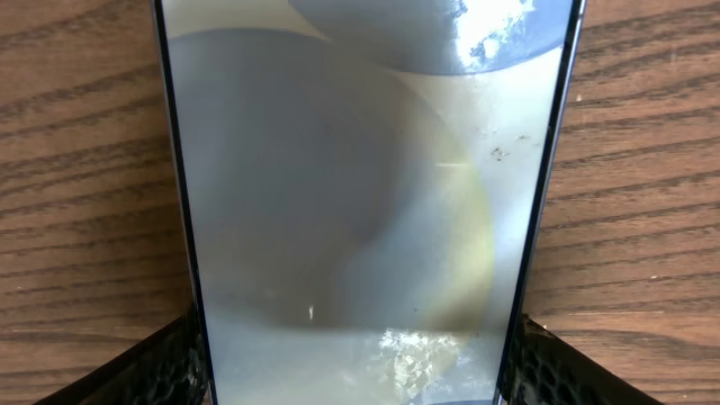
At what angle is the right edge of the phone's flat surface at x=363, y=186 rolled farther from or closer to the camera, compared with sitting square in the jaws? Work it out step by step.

Normal (right, down, forward): (-0.01, 0.32, -0.95)
Line between the fingertips: (1.00, 0.01, 0.00)
Result: 0°

